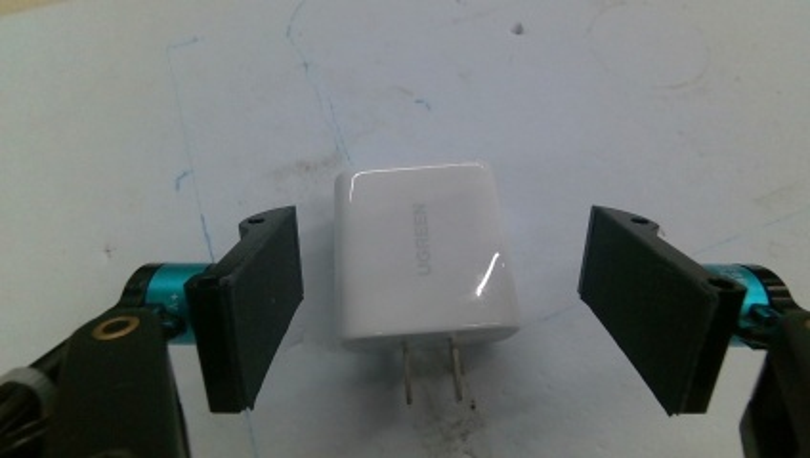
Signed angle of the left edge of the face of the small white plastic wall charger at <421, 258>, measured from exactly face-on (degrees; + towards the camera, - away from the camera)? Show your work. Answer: Normal (right, down, forward): x=0.00, y=-0.42, z=-0.91
Result: 2
